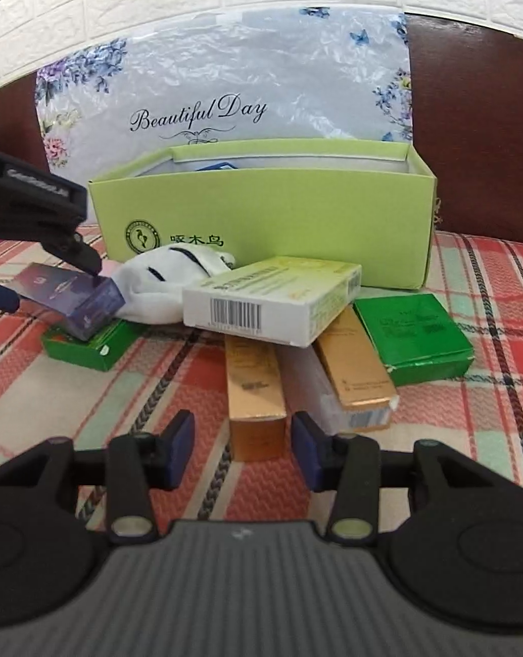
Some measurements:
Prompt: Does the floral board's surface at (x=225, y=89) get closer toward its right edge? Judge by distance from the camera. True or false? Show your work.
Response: Normal (right, down, forward): (-0.25, 0.54, -0.80)
Result: true

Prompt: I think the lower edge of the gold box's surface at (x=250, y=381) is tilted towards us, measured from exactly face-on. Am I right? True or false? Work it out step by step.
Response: Normal (right, down, forward): (0.01, -0.80, -0.61)
Result: true

